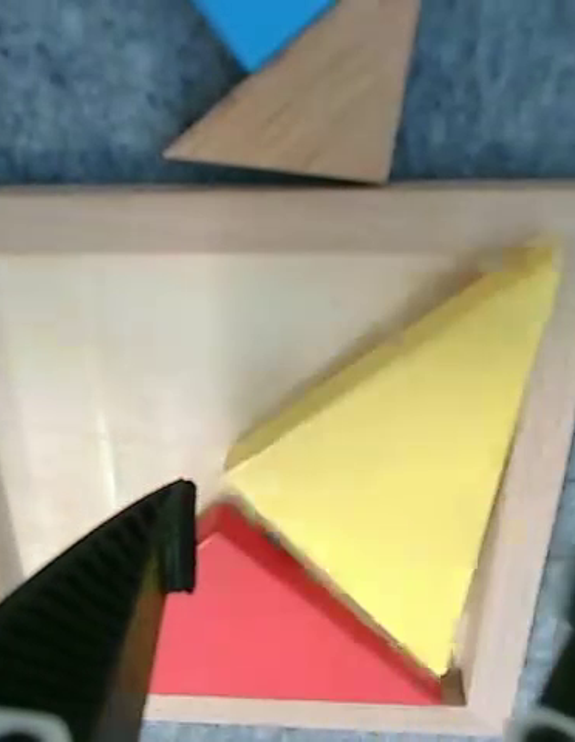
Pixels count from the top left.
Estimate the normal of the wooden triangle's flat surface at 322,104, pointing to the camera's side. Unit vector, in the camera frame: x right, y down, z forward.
[0.00, 0.42, -0.91]
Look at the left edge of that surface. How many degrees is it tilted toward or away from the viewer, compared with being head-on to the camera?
Toward by 3 degrees.
